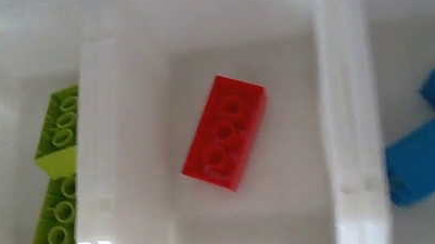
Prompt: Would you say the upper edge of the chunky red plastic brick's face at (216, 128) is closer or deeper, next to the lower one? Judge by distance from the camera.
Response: Deeper.

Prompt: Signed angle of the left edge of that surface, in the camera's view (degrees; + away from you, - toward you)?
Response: 11

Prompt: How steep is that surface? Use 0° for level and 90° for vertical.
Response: 5 deg.

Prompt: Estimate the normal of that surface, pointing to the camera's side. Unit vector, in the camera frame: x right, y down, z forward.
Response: x=-0.18, y=-0.28, z=-0.94

